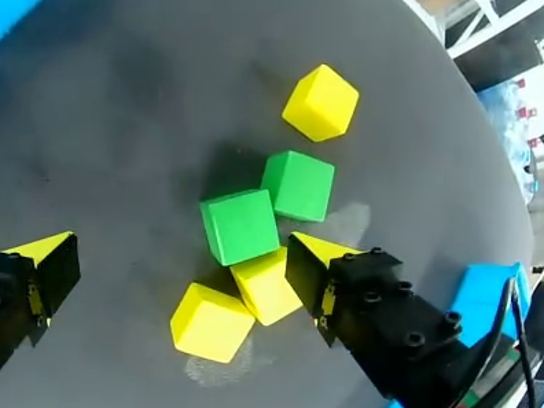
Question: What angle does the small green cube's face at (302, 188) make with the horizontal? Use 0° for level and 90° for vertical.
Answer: 1 degree

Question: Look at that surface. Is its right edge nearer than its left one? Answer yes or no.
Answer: No

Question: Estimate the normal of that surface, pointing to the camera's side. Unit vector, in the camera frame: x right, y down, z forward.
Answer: [0.40, 0.05, -0.91]

